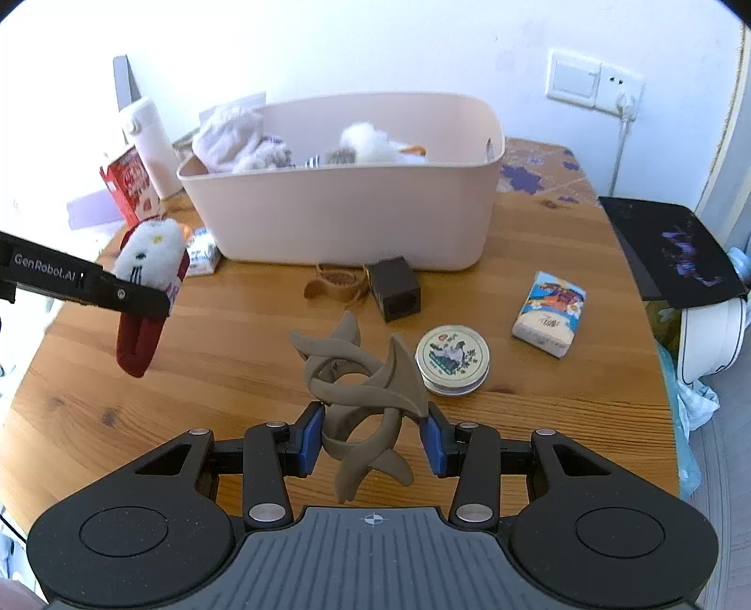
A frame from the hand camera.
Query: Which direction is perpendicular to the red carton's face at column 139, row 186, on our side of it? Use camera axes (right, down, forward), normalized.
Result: [0.94, 0.19, -0.27]
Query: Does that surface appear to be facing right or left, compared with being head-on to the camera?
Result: right
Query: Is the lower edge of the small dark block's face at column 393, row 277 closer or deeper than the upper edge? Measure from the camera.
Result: closer
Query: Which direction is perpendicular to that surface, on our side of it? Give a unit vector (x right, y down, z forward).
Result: [-0.05, -0.66, -0.75]
